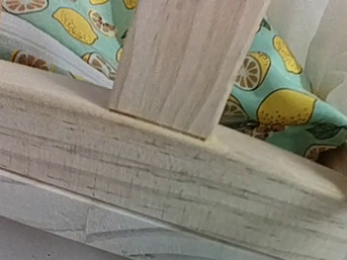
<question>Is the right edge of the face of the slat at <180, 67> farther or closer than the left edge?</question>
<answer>closer</answer>
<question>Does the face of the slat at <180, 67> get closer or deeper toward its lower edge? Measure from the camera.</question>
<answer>deeper</answer>
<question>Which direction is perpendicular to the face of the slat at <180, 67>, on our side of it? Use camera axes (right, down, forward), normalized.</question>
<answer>(-0.16, 0.35, -0.92)</answer>
